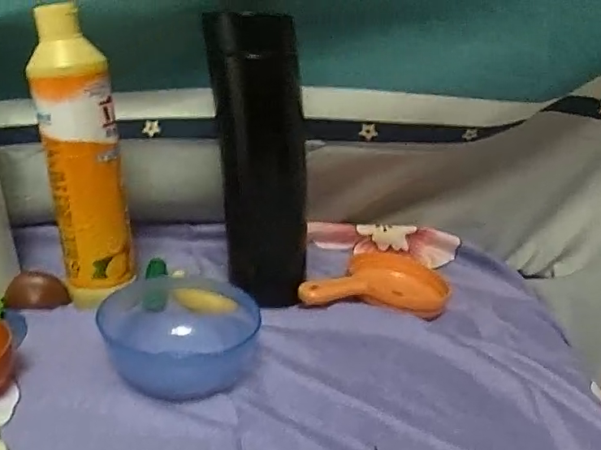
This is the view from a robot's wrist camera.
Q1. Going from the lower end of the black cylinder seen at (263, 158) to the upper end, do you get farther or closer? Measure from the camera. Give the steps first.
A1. Ends: upper (243, 12); lower (269, 307)
Axis, lower to upper (right, down, forward): x=0.03, y=-0.95, z=-0.30
Result: closer

